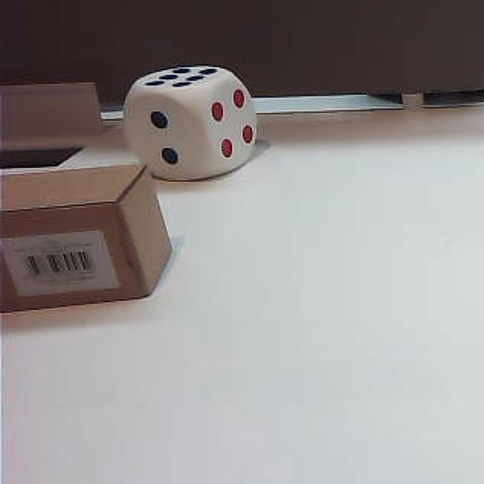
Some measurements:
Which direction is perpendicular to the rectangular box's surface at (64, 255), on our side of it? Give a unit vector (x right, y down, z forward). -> x=-0.16, y=0.43, z=-0.89
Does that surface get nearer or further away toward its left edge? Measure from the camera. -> further away
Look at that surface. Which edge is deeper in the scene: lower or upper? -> the lower edge
